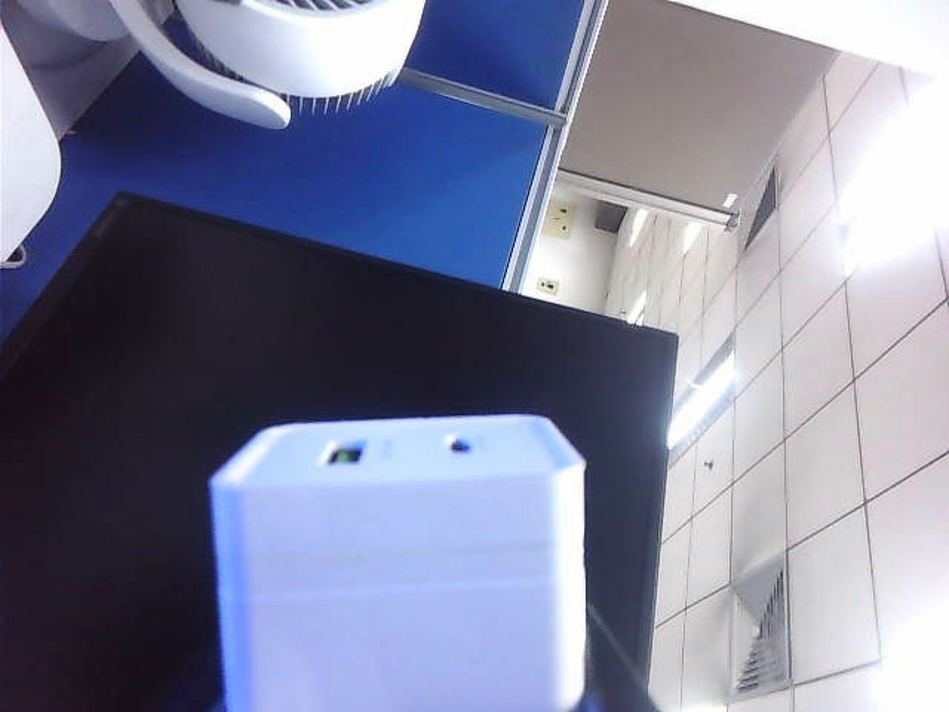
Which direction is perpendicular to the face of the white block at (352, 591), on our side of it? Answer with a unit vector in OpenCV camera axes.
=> [0.13, 0.07, -0.99]
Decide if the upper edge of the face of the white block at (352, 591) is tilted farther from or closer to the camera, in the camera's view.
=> Closer
